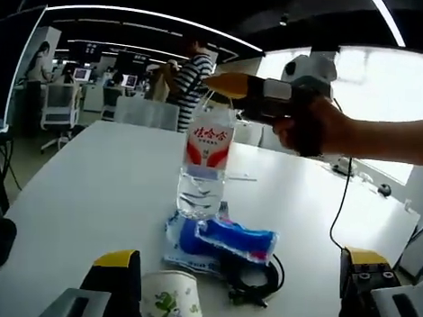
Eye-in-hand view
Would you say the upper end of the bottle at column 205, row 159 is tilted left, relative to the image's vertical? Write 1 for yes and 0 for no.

0

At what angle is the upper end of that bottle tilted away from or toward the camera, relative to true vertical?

Away by 13 degrees.

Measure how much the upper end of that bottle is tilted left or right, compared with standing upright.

Left by 4 degrees.

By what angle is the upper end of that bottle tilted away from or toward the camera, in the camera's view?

Toward by 5 degrees.

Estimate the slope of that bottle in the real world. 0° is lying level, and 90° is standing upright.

76 degrees.

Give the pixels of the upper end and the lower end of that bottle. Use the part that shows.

column 217, row 99 and column 196, row 219

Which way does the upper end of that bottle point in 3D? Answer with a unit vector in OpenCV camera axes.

(0.18, -0.98, -0.07)

